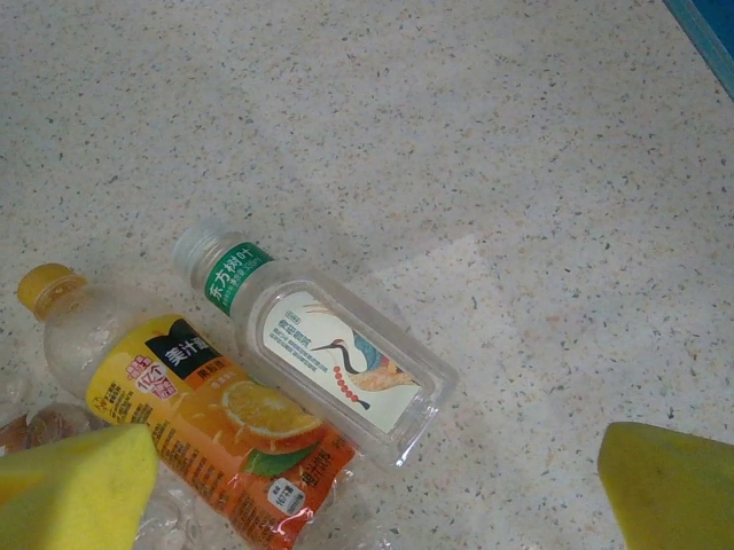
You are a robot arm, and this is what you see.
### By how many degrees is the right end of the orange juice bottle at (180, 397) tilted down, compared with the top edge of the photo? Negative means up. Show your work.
Ends: right (318, 509); left (28, 273)
Result: 39

